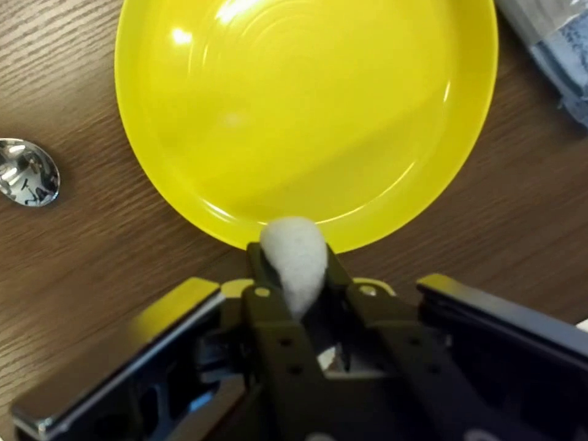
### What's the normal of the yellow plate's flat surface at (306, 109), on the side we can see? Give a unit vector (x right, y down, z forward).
x=0.24, y=0.18, z=-0.95

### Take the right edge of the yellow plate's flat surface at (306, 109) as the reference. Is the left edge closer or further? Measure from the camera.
Closer

